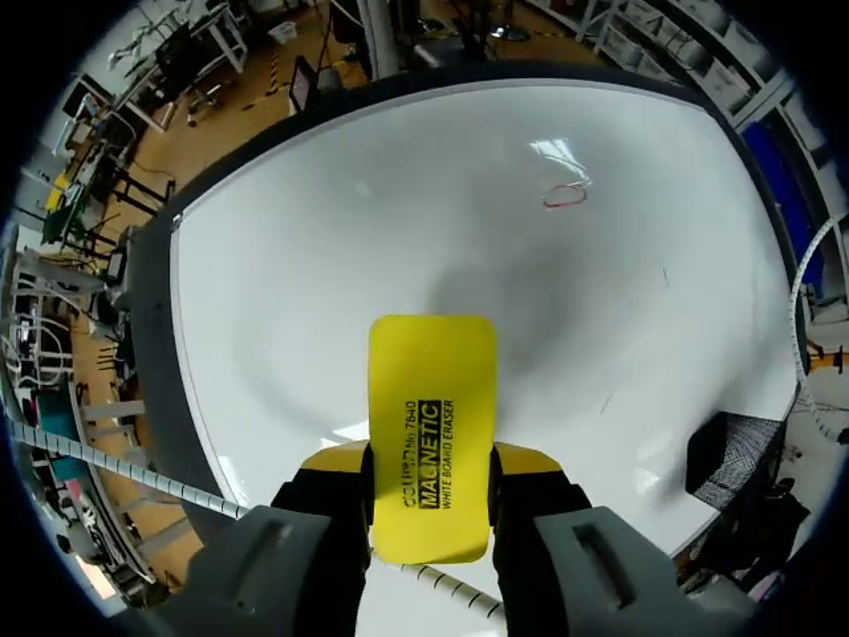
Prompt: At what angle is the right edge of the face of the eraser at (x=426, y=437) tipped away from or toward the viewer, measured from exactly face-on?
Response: 1° toward

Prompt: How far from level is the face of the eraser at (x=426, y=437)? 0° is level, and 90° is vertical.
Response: 6°

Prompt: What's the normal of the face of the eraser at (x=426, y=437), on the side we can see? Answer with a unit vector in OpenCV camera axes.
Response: [-0.02, -0.20, -0.98]

